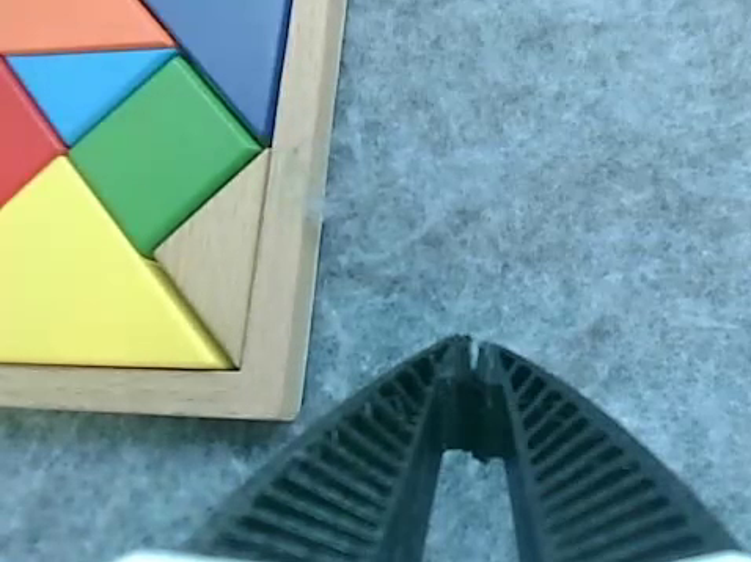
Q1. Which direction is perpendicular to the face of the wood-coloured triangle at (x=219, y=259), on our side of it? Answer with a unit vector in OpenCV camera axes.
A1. [-0.35, -0.18, -0.92]

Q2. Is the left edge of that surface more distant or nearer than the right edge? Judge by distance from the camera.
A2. More distant.

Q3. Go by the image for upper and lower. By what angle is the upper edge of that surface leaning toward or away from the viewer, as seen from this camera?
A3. 14 degrees away.

